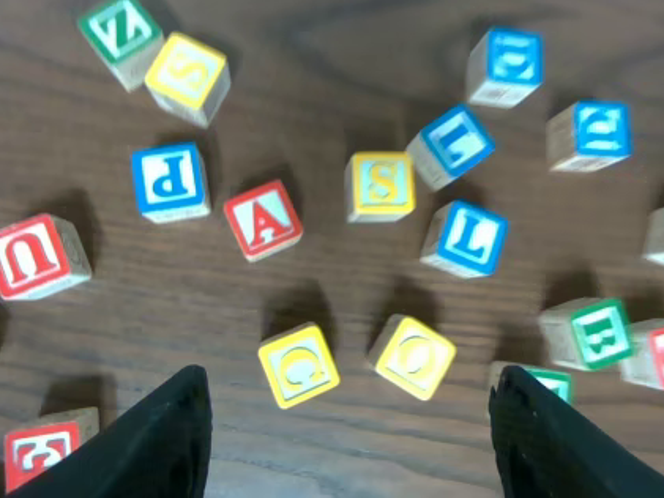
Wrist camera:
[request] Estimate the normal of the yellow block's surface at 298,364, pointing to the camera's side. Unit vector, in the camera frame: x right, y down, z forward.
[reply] [0.10, -0.07, -0.99]
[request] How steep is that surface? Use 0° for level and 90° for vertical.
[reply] 2°
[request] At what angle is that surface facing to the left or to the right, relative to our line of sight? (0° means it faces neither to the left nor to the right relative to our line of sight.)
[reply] 2° to the right
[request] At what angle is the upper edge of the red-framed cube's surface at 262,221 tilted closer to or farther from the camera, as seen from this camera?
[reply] 8° farther from the camera
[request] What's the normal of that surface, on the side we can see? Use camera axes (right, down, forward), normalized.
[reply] [0.11, -0.08, -0.99]
